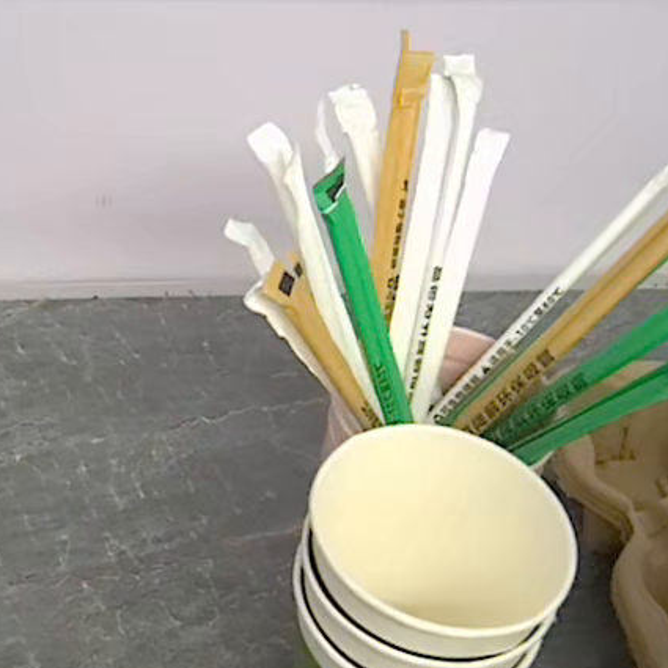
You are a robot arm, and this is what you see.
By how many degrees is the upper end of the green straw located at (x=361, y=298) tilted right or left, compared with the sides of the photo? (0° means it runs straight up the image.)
Left by 17 degrees.
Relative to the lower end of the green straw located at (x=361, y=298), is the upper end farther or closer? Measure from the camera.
Closer.
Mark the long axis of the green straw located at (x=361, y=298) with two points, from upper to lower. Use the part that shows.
(x=323, y=168) and (x=399, y=425)
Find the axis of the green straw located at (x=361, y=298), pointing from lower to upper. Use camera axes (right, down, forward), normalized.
x=-0.26, y=-0.74, z=-0.62
